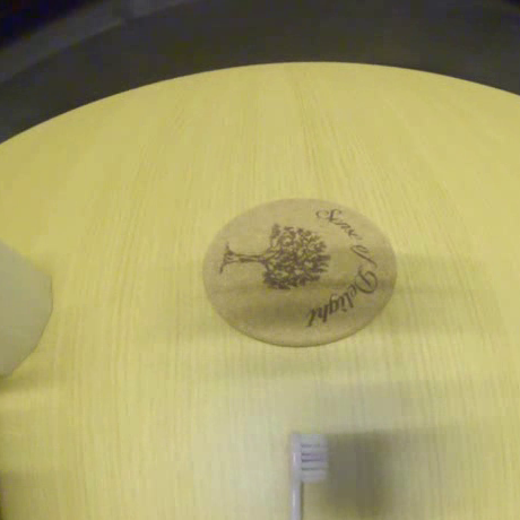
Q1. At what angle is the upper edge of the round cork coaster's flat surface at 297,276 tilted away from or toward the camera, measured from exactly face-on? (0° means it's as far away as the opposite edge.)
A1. Away by 32 degrees.

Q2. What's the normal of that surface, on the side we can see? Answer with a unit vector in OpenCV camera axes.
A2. x=-0.13, y=-0.57, z=-0.81

